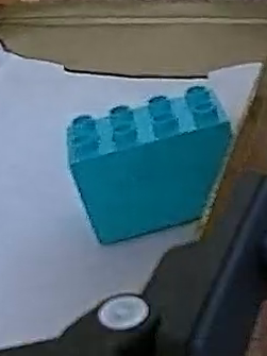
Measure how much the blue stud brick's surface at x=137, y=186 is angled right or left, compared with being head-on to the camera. right by 9°
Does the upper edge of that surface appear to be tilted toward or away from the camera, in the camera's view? toward the camera
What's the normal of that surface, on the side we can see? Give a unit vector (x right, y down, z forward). x=0.12, y=0.45, z=-0.88
